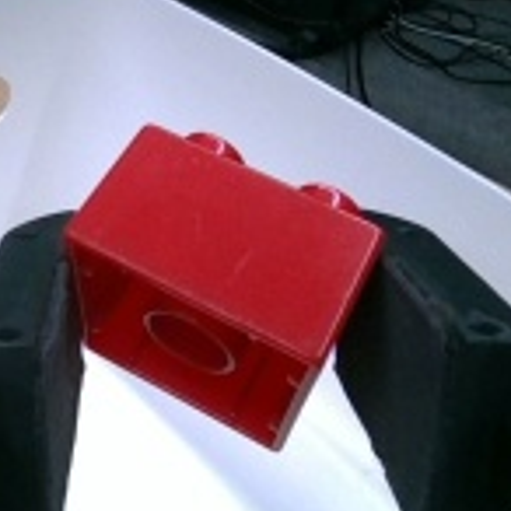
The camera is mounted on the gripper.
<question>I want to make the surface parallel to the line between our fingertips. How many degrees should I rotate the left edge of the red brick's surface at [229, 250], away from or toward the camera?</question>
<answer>0 deg</answer>
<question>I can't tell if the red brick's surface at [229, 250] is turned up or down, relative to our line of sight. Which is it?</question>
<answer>up</answer>
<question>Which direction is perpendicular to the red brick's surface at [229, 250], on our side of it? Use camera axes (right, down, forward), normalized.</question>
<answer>x=0.13, y=-0.52, z=-0.85</answer>
